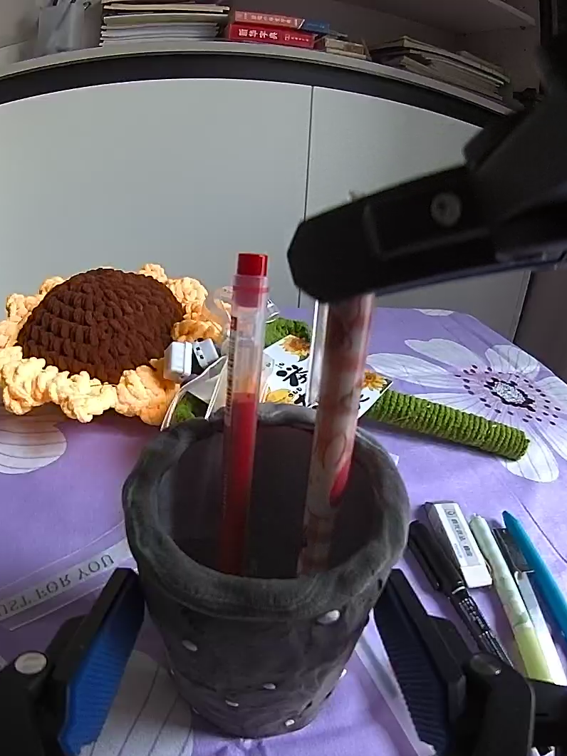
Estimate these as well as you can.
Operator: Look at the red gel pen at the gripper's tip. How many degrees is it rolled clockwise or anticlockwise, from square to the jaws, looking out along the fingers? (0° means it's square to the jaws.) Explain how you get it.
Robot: Ends: upper (252, 253); lower (233, 573)
Axis, lower to upper (right, down, forward): [0.08, -1.00, -0.05]
Fingers: [-0.05, -0.07, 1.00]
Result: 3° clockwise
